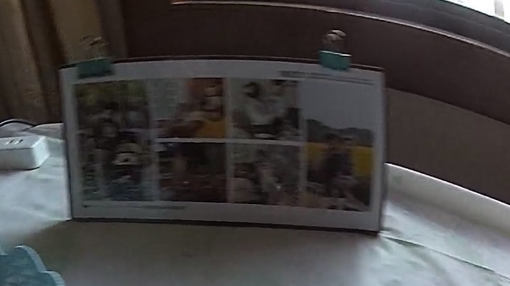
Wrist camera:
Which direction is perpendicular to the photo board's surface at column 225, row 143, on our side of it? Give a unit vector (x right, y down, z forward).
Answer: (0.11, 0.05, -0.99)
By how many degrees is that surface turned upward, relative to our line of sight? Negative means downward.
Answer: -3
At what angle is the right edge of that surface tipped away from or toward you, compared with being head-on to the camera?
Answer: 2 deg away from me
